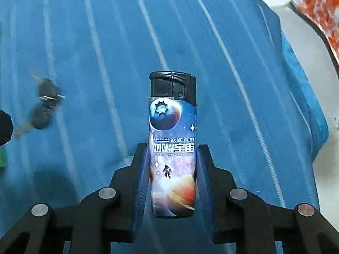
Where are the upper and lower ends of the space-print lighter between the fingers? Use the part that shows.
(170, 71) and (175, 218)
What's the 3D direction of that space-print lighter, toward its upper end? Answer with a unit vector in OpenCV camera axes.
x=-0.03, y=-1.00, z=-0.06
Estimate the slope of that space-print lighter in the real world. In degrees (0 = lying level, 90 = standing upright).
8°
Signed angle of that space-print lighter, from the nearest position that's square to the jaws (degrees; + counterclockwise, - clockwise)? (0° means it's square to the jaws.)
2
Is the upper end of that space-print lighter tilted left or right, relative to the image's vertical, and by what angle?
2° left
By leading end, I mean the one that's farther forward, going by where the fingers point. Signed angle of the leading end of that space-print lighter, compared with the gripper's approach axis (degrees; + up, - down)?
70
